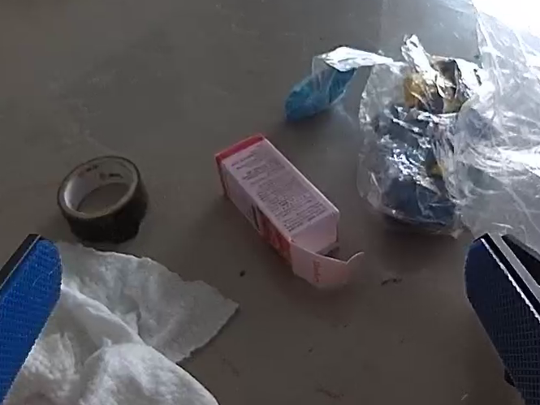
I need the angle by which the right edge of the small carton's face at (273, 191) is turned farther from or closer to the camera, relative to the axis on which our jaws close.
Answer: closer to the camera by 7°
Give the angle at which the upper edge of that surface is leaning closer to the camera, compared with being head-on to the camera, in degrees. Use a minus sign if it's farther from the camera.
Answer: -42
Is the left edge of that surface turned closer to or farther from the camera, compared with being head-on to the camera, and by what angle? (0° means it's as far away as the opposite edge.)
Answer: farther from the camera by 7°
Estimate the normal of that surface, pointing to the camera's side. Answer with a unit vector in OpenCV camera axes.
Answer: x=-0.09, y=-0.65, z=-0.76
